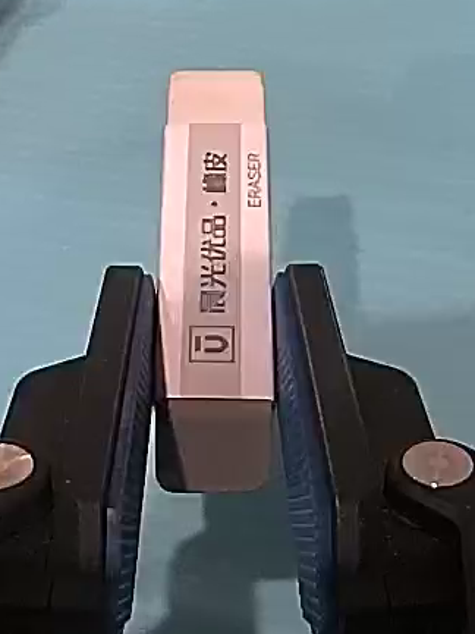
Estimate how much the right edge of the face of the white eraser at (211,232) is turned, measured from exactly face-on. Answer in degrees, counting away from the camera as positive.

-2

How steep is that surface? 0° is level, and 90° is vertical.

7°

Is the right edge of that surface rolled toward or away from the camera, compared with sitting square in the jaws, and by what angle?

2° toward

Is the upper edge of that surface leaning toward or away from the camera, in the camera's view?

Away

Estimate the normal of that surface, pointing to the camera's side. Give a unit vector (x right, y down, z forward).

(0.00, -0.39, -0.92)

